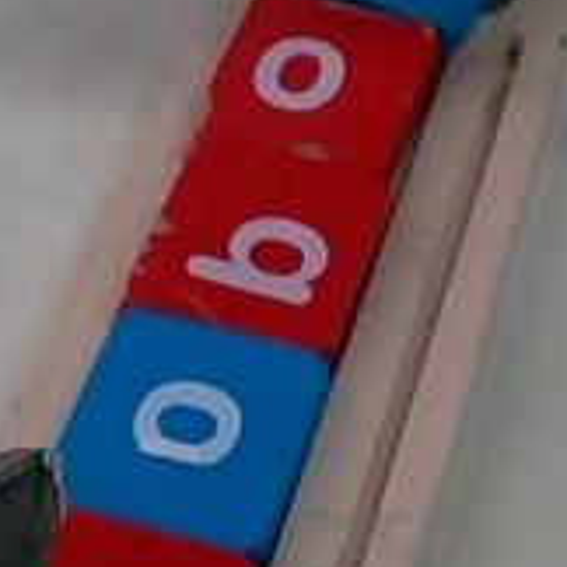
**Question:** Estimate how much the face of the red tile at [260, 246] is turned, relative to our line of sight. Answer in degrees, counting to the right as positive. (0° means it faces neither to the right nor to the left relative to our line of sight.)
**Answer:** -5

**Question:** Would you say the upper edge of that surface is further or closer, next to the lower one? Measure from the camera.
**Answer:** Further

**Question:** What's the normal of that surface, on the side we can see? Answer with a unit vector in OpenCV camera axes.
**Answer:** (-0.06, -0.54, -0.84)

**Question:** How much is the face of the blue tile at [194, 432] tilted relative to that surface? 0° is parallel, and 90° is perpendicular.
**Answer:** 3 degrees

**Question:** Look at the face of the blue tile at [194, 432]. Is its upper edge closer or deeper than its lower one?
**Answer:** Deeper

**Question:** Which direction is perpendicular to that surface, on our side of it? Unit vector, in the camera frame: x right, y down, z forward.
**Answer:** (-0.06, -0.58, -0.81)

